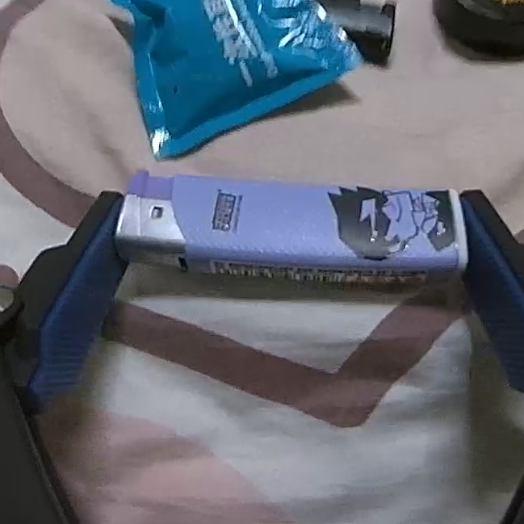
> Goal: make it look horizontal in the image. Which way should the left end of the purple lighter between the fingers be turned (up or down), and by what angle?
turn it down by 6°
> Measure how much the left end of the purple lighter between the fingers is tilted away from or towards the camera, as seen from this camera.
away by 2°
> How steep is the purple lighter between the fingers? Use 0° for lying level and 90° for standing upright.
0°
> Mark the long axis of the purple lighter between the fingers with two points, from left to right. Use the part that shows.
(119, 208) and (466, 245)
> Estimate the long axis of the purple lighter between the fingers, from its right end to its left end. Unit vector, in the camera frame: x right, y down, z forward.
[-0.99, -0.12, 0.08]
